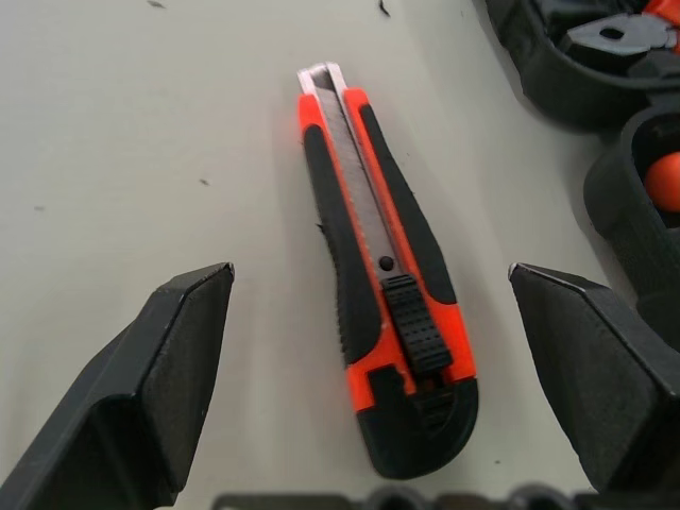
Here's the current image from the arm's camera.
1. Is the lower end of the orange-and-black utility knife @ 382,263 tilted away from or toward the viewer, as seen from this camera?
Toward.
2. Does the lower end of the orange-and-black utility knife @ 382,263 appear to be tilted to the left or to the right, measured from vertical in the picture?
Right.
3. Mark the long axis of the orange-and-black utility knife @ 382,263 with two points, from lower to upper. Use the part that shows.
443,470 and 323,63
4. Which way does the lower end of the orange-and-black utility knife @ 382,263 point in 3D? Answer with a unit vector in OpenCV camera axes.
x=0.22, y=0.88, z=-0.43
